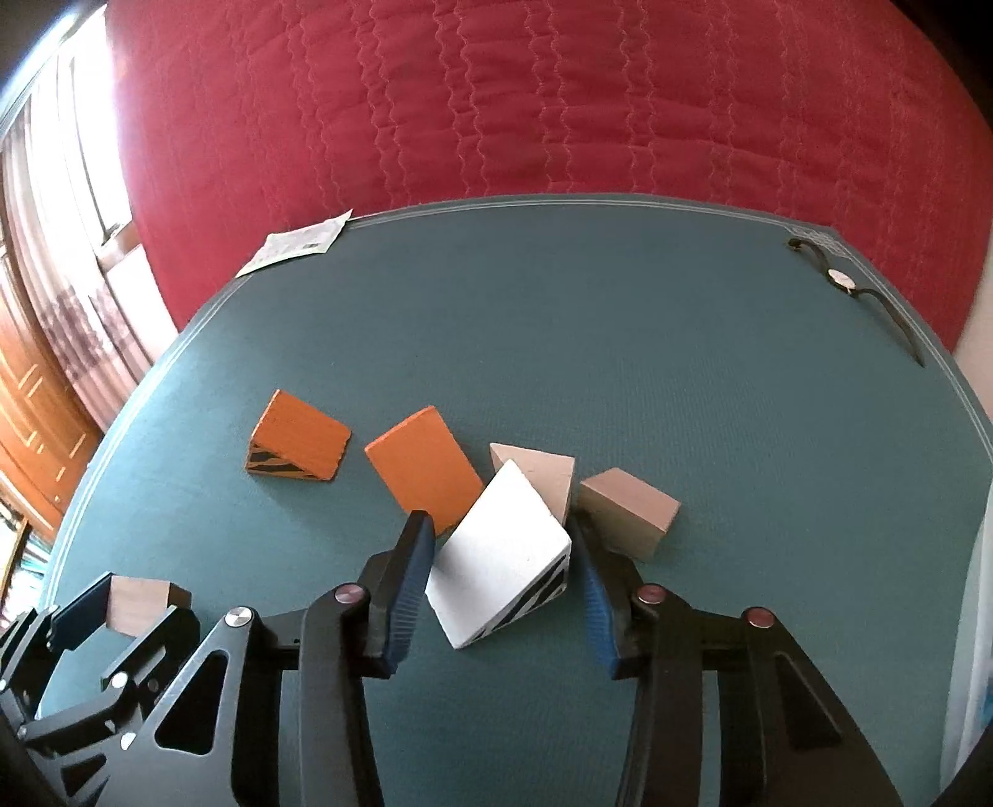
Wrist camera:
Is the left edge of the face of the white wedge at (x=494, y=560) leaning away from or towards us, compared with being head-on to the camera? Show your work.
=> Normal (right, down, forward): [-0.60, -0.22, -0.77]
Result: away from us
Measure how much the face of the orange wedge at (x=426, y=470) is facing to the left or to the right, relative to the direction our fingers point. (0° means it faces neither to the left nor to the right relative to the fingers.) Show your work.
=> Normal (right, down, forward): [0.29, -0.06, -0.95]
Fingers: [0.00, -0.21, 0.98]
Result: to the right by 18°
